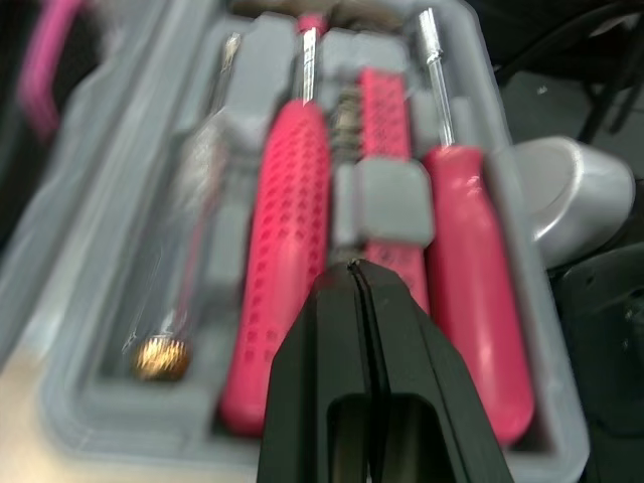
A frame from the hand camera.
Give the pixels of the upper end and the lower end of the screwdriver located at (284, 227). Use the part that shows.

(321, 17) and (247, 435)

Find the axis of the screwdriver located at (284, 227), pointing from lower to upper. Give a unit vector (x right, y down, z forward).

(0.09, -0.82, 0.56)

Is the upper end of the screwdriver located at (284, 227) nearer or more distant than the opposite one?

more distant

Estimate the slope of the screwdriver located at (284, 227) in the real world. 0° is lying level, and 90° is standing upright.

4°

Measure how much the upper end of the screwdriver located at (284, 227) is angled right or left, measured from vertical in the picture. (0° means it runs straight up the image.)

10° right

